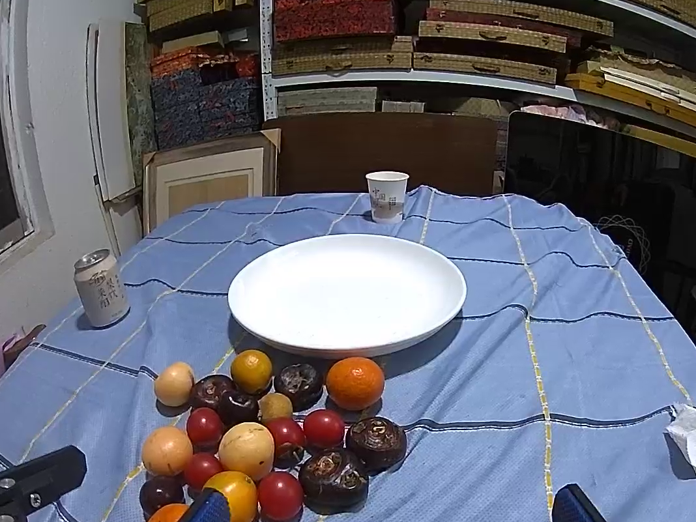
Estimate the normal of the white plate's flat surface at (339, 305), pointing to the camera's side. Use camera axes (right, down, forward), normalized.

(-0.03, -0.90, -0.43)

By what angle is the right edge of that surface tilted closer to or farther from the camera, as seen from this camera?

Closer by 6 degrees.

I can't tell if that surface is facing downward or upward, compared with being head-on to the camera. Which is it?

Up.

